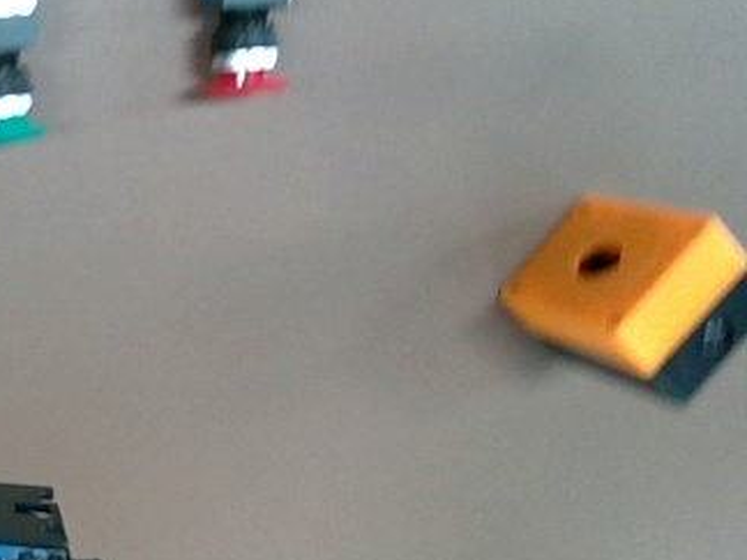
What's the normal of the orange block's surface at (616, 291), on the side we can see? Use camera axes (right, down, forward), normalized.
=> x=-0.58, y=-0.58, z=-0.58
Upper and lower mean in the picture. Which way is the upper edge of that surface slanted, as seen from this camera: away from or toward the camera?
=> Away
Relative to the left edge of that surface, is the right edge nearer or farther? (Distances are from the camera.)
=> Nearer
